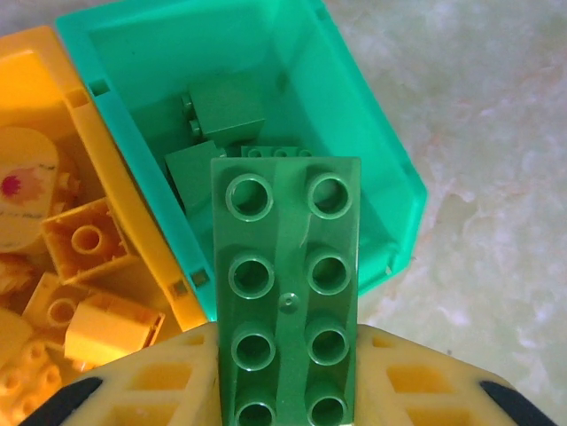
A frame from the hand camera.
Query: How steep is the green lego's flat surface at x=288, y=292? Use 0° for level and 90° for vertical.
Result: 16 degrees
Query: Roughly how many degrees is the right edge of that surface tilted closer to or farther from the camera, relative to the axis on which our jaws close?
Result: 5 degrees farther
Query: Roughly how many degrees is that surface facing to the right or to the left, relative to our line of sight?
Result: 5 degrees right
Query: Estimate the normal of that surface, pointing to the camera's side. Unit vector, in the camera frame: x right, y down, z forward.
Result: [0.07, 0.07, -1.00]
